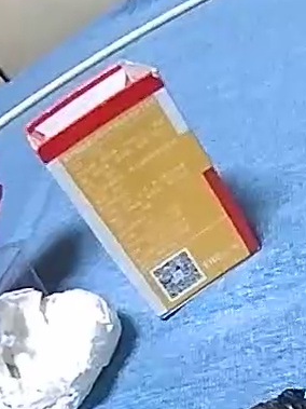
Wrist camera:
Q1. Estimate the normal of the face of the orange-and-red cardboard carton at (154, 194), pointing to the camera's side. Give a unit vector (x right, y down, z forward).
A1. [0.21, 0.33, -0.92]

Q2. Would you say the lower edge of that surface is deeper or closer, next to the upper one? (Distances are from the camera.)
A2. Deeper

